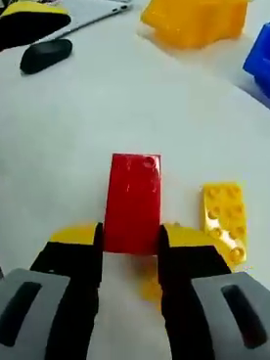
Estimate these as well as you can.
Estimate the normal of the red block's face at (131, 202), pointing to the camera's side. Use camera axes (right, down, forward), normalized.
x=-0.08, y=-0.35, z=-0.93
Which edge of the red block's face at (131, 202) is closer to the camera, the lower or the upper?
Lower
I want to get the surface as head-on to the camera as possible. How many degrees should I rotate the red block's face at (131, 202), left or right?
Turn it right by 5 degrees
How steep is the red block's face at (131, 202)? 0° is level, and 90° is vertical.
5 degrees
